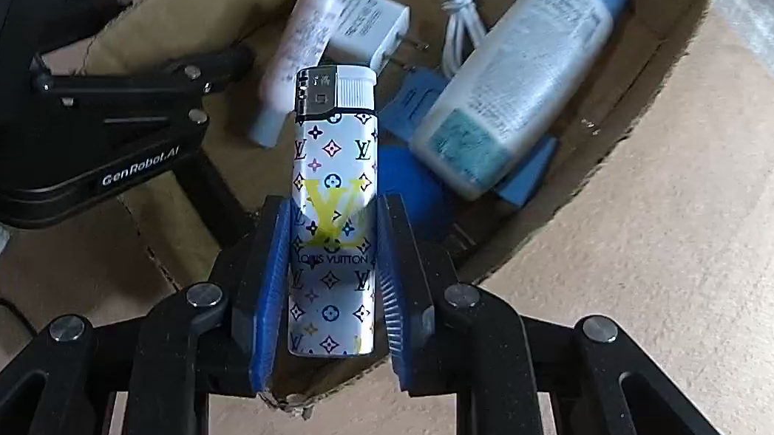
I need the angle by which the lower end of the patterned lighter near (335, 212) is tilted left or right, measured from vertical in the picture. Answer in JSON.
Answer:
{"direction": "left", "degrees": 1}
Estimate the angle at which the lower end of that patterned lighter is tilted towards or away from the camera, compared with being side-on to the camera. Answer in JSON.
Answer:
{"direction": "away", "degrees": 2}
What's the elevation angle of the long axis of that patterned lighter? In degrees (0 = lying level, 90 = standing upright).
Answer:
11 degrees.
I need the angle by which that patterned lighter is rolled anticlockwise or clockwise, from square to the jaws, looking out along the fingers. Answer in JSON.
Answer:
{"direction": "clockwise", "degrees": 2}
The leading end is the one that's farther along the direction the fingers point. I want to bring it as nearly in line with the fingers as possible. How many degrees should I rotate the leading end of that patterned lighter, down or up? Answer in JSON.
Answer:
{"turn": "down", "degrees": 62}
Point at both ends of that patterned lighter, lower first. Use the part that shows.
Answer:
(331, 358) and (338, 65)
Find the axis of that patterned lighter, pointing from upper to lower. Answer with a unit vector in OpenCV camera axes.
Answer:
x=-0.01, y=1.00, z=0.04
